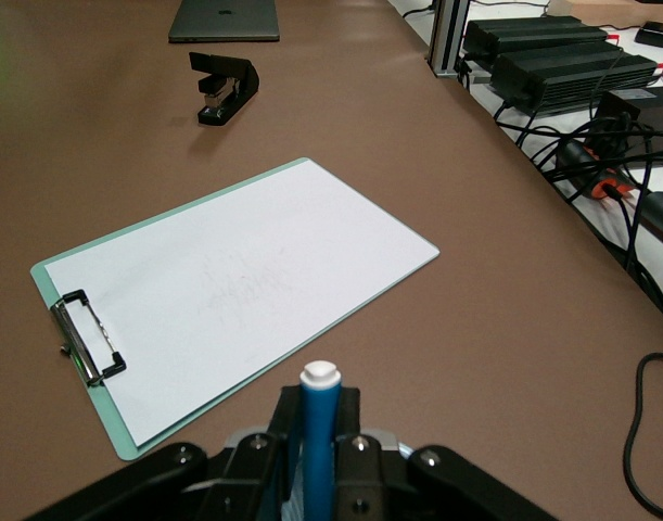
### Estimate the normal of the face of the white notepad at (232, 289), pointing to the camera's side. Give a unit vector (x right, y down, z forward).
(0.02, -0.71, -0.70)

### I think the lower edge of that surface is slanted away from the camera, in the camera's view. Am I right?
No

